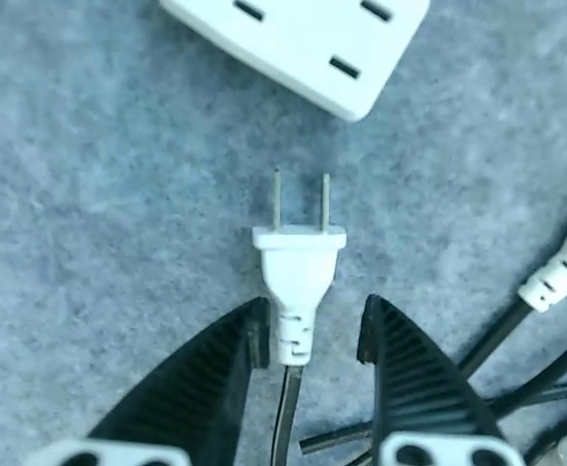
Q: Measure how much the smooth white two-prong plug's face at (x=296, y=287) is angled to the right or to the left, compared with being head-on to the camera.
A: left by 1 deg
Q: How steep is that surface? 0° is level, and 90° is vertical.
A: 1 deg
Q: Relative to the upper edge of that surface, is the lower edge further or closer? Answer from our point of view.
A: further
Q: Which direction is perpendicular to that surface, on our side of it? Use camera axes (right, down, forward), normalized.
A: (-0.04, 0.35, -0.93)
